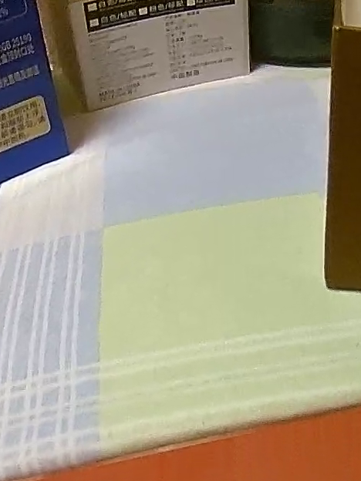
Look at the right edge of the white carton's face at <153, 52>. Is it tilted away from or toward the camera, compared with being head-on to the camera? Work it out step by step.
Normal (right, down, forward): [0.32, 0.53, -0.78]
Result: away from the camera
